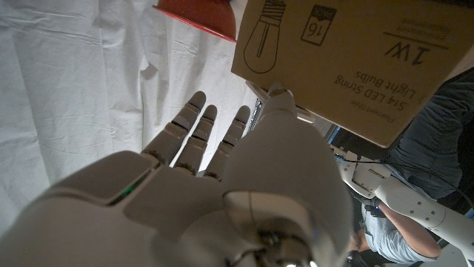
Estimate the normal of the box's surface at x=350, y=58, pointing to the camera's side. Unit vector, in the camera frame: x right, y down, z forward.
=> x=-0.51, y=0.23, z=-0.83
